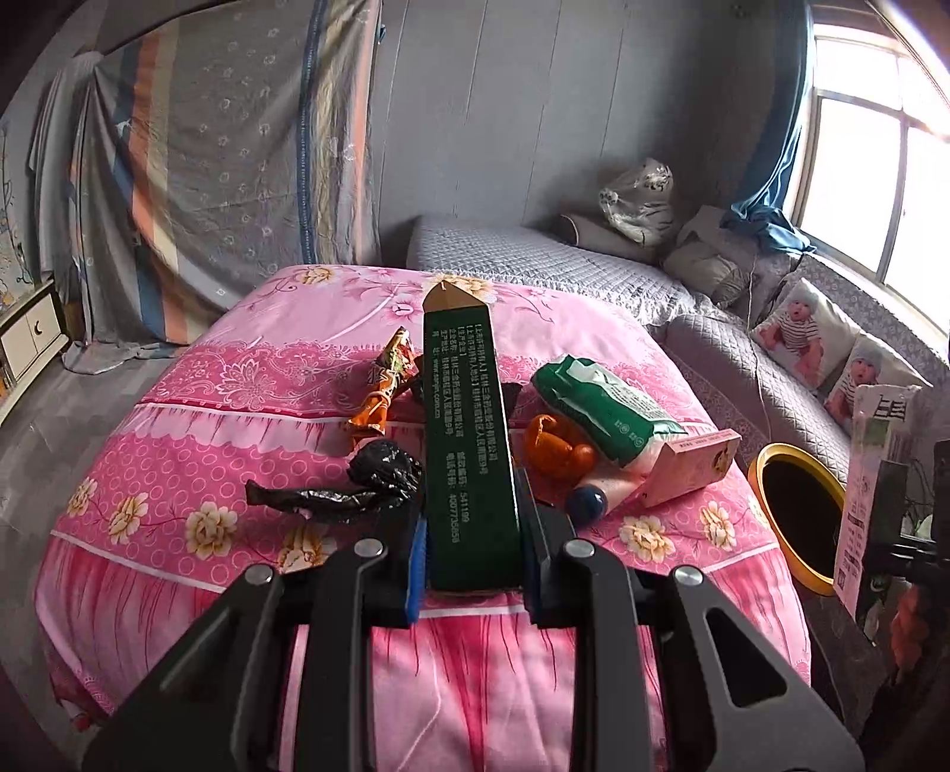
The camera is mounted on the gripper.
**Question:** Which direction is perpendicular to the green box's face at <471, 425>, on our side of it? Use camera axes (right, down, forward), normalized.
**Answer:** [-0.07, -0.51, -0.85]

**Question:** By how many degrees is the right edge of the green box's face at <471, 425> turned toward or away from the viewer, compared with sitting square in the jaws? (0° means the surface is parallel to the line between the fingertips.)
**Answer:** 5° toward

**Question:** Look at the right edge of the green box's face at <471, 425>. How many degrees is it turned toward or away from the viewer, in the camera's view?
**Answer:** 5° toward

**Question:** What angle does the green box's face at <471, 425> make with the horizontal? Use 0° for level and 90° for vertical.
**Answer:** 26°

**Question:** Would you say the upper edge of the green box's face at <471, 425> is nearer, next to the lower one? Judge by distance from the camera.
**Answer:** No

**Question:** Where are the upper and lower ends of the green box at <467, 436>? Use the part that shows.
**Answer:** <458, 280> and <477, 591>

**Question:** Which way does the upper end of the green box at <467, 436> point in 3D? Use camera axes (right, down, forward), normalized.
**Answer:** [-0.07, -0.86, 0.51]

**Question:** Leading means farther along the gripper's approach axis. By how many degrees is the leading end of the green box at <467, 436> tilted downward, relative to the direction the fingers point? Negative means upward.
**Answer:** -44

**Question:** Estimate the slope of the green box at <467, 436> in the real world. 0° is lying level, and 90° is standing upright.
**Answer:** 23°

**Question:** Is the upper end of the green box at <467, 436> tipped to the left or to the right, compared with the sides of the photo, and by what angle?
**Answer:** 4° left

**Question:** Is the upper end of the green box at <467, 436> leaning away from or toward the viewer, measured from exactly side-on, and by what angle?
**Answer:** 28° away

